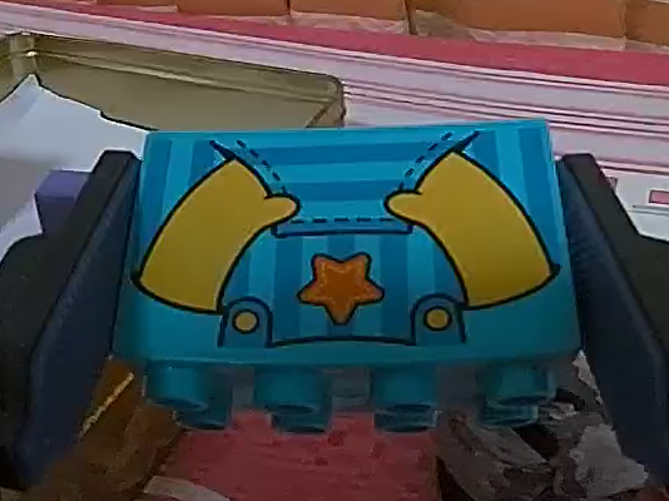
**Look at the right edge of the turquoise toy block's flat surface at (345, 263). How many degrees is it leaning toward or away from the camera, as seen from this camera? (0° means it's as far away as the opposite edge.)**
4° toward

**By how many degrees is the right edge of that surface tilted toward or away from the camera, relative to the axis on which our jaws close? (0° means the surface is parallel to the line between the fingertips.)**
4° toward

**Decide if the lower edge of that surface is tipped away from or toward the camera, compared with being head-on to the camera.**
toward

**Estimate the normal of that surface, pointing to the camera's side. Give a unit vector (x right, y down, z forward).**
[-0.08, -0.40, -0.91]

